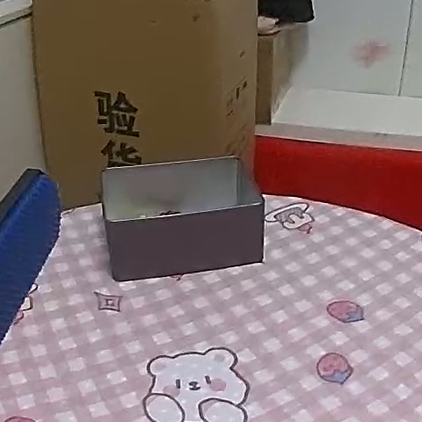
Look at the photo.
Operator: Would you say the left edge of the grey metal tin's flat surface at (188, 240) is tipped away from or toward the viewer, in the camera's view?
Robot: toward the viewer
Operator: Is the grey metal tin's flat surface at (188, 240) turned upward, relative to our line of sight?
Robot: no
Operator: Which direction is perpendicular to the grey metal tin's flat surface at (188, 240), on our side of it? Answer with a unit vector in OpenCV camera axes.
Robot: (0.23, 0.53, -0.82)
